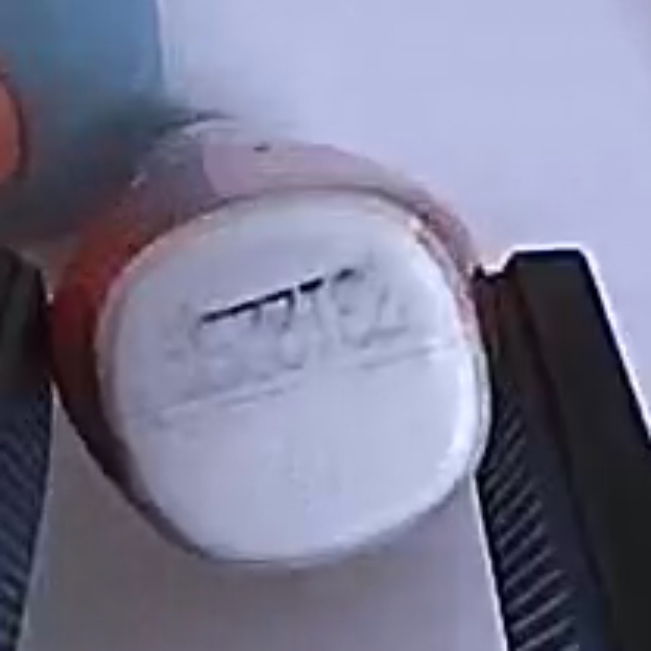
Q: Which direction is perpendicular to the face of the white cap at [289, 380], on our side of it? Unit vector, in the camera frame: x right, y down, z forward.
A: [0.07, 0.08, -0.99]
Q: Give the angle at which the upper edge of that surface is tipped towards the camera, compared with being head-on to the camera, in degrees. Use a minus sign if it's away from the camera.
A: 6
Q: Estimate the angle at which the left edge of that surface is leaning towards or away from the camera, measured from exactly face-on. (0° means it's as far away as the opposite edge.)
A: 3° towards the camera
